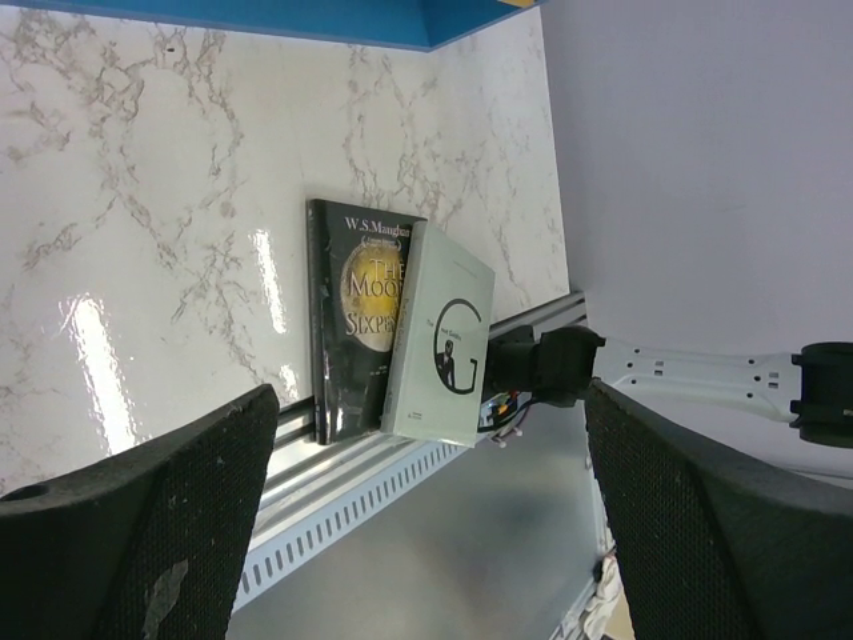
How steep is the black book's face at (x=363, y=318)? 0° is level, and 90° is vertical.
2°
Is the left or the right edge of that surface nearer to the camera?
left
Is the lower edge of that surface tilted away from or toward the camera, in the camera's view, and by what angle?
2° toward
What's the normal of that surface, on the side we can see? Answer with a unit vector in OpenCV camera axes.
[0.74, -0.02, -0.68]
